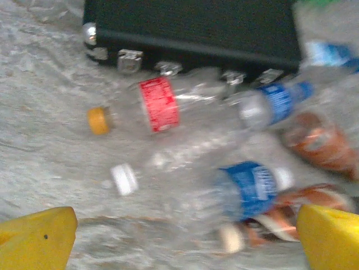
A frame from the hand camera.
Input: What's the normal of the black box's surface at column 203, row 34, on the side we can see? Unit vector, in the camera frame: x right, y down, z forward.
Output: [0.28, -0.24, -0.93]
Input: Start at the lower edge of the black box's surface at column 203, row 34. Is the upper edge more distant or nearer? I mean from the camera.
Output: More distant
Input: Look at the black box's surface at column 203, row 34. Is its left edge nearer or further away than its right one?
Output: Nearer
